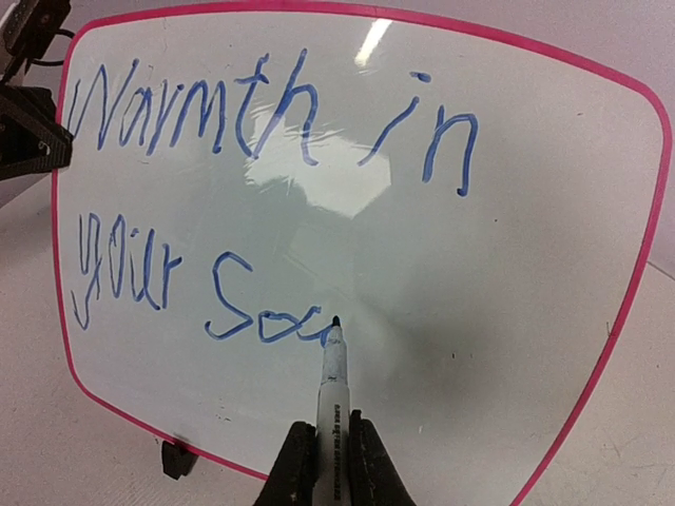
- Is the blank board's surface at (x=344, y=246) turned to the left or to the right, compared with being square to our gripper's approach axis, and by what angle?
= 14° left
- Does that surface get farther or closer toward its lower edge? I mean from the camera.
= Farther
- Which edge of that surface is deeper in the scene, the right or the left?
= Left
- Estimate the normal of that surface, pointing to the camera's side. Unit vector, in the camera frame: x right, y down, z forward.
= (-0.21, 0.23, -0.95)
